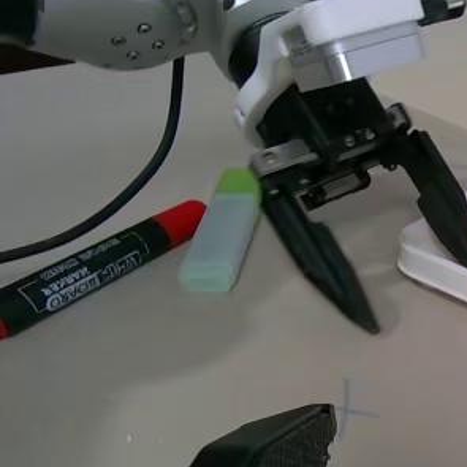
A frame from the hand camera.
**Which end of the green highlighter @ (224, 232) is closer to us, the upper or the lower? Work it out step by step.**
Ends: upper (244, 168); lower (204, 295)
Axis, lower to upper (right, down, forward): [0.16, -0.52, 0.84]
Result: lower

